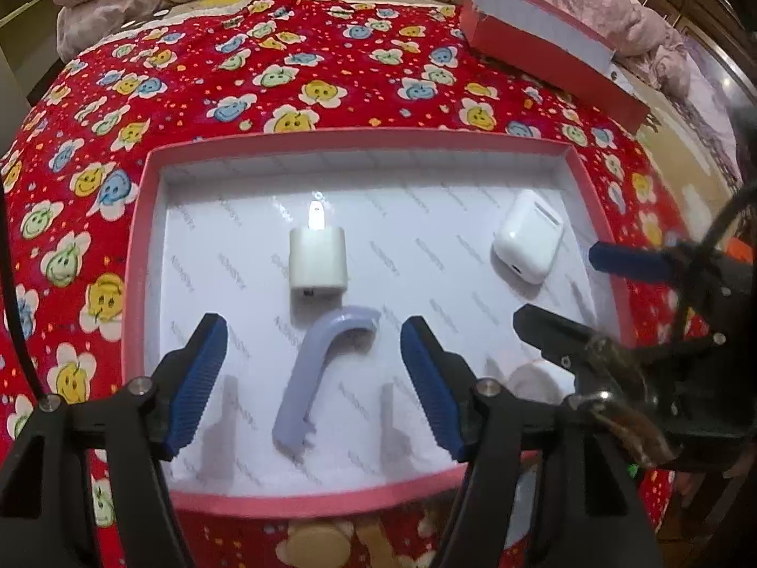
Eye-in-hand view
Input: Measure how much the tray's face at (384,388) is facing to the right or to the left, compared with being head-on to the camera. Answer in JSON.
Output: {"direction": "right", "degrees": 15}
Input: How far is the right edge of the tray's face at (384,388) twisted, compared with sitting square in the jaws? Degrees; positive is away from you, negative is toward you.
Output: 2
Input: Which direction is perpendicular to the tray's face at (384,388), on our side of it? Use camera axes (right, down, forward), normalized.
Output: x=0.23, y=-0.26, z=-0.94
